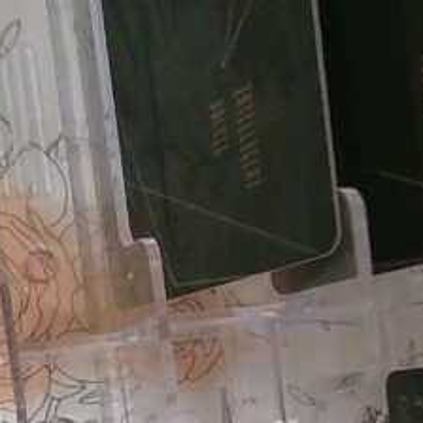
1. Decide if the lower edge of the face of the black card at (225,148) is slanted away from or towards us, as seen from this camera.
Towards
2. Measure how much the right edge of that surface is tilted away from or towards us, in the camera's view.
Towards by 43°
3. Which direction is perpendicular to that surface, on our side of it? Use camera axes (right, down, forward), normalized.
(-0.69, -0.14, -0.71)
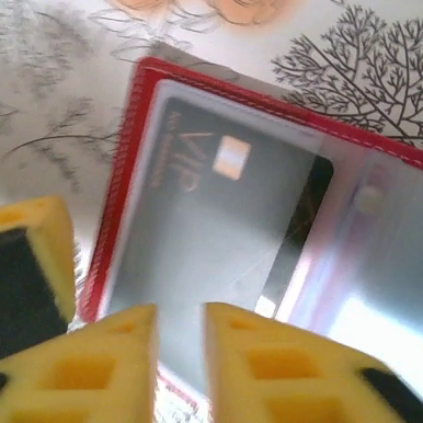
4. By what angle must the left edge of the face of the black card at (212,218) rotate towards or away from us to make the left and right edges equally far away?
Turn it towards us by 30°
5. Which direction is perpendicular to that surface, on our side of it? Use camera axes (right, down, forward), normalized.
(-0.48, 0.19, -0.85)
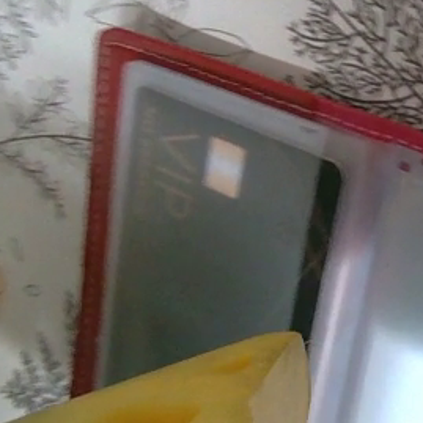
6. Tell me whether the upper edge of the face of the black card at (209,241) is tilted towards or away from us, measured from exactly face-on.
Towards
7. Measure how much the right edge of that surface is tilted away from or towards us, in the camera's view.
Towards by 49°
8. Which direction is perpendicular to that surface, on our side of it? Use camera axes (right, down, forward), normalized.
(-0.72, 0.23, -0.65)
